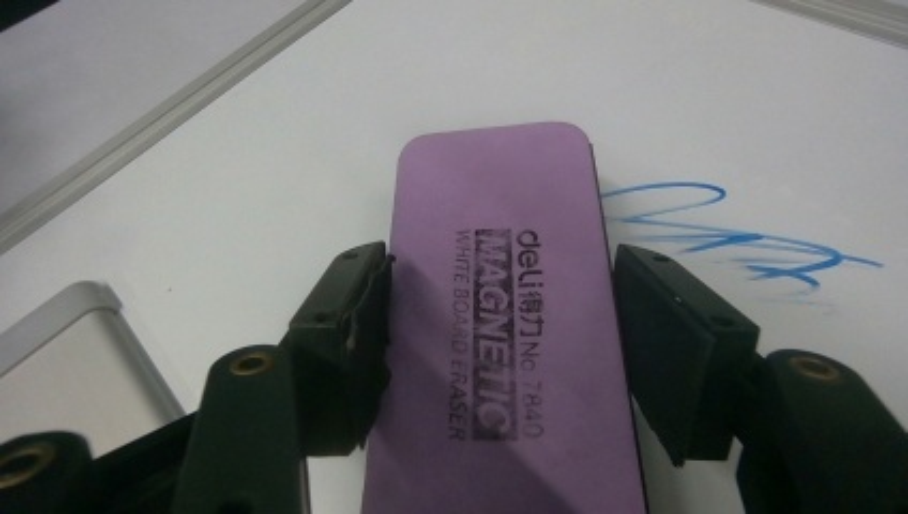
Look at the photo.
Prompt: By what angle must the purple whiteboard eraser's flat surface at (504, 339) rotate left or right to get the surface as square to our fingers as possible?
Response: Turn it right by 13°

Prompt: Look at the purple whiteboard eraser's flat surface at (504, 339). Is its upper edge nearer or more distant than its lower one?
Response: More distant

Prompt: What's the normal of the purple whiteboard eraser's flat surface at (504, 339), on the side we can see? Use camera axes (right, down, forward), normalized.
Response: x=-0.15, y=-0.42, z=-0.89

